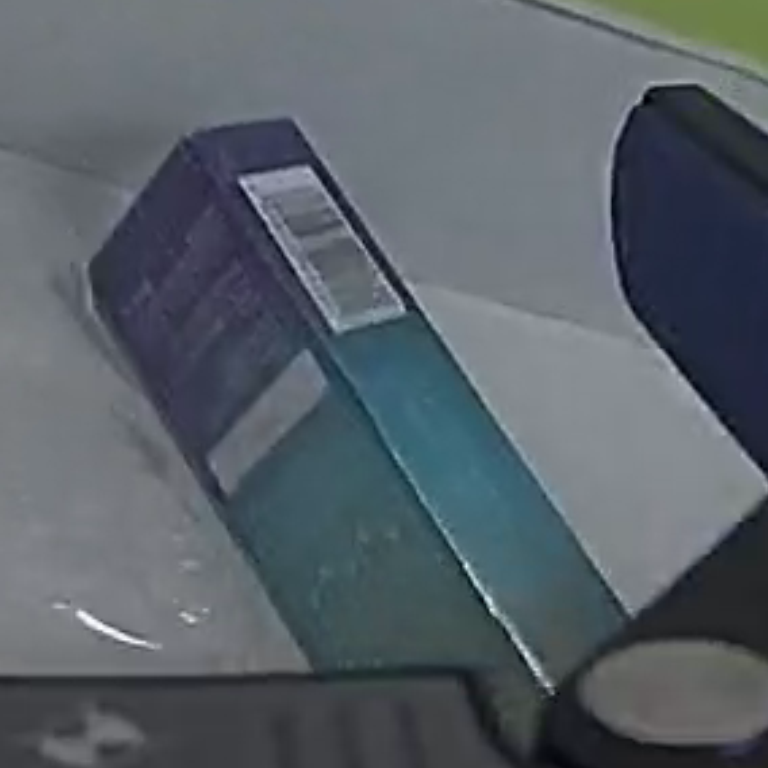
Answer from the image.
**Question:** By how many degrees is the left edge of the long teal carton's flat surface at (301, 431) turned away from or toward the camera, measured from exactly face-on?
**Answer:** away by 46 degrees

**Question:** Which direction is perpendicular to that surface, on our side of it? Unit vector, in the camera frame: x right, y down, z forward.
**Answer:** [-0.67, 0.20, -0.71]

